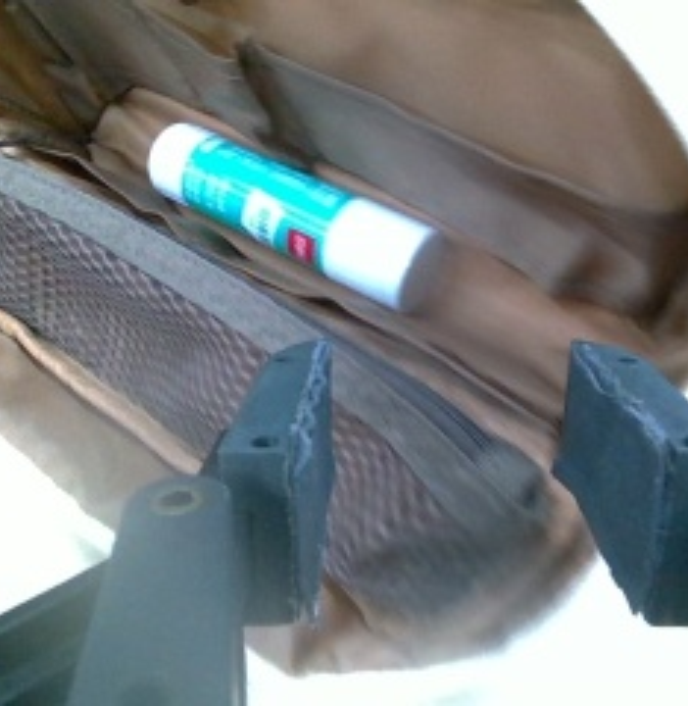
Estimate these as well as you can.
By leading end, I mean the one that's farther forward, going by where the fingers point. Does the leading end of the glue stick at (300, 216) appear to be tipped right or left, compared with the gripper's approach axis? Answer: Left
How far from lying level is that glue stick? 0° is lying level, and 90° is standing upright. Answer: 2°
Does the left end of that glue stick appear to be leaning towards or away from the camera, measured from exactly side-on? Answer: Away from the camera
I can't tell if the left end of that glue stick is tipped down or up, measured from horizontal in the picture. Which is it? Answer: Up
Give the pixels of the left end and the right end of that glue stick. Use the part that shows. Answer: (153, 144) and (434, 281)
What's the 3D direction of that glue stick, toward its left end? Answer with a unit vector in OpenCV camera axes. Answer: x=-0.81, y=-0.45, z=0.37
